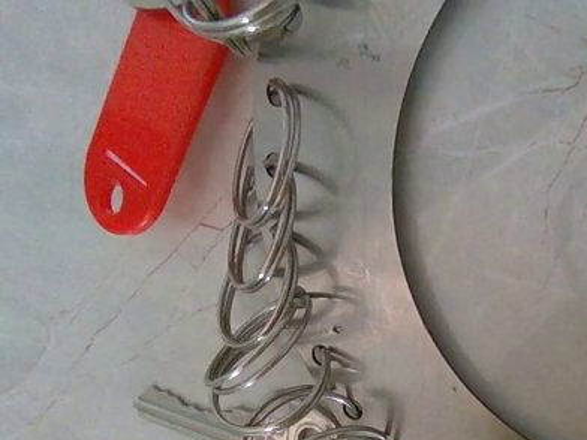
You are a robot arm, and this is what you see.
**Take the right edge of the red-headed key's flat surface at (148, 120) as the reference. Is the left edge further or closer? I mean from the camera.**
Further

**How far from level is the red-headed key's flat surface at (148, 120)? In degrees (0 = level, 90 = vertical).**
7°

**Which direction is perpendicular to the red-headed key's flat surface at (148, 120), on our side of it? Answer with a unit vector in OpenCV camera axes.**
[-0.57, -0.04, -0.82]

